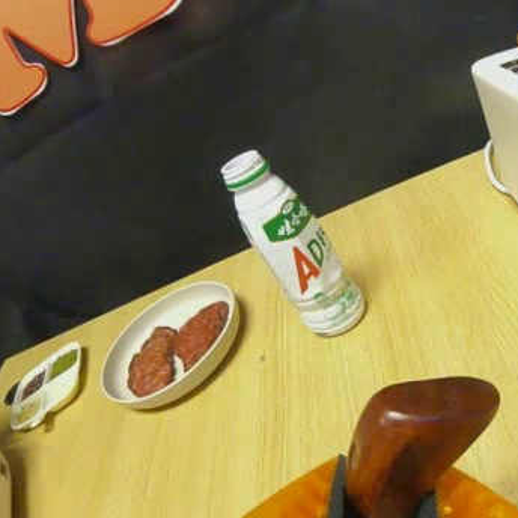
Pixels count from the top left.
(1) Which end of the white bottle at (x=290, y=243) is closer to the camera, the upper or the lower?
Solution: the upper end
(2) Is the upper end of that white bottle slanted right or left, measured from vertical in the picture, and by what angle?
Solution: 32 degrees left
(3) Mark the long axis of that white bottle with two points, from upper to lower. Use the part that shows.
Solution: (x=237, y=155) and (x=346, y=329)
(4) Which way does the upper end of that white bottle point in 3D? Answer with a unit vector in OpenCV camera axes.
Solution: x=-0.48, y=-0.81, z=-0.34
